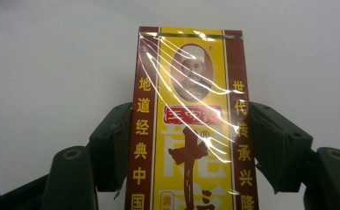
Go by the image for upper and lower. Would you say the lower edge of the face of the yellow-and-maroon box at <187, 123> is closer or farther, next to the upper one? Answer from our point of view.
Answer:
closer
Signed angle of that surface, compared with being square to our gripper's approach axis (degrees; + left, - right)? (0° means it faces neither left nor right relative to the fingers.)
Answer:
0
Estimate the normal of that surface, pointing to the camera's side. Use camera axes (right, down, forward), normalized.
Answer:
x=0.00, y=-0.29, z=-0.96
